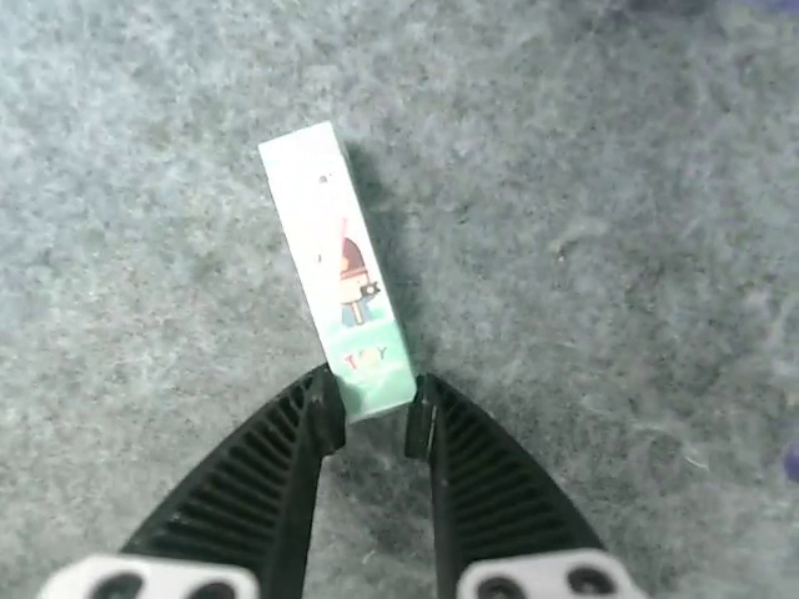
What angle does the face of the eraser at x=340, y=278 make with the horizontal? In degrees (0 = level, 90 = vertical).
7 degrees
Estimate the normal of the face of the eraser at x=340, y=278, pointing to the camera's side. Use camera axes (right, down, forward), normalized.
x=-0.04, y=0.11, z=-0.99
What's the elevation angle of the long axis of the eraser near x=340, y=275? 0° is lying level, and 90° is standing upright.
5 degrees
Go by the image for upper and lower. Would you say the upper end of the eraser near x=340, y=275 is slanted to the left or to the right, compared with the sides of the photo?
to the left
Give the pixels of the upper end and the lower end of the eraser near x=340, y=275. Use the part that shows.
x=289, y=133 and x=388, y=410
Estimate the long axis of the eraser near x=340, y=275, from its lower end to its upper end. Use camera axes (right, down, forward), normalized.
x=-0.33, y=-0.94, z=-0.09
